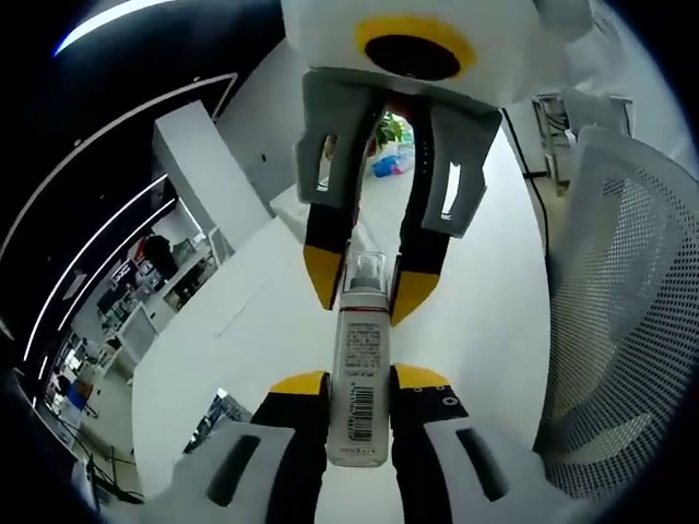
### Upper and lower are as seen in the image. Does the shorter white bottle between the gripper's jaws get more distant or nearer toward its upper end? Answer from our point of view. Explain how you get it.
Ends: upper [365, 252]; lower [357, 466]
Axis, lower to upper (right, down, forward): x=0.06, y=-0.78, z=0.63
Result: more distant

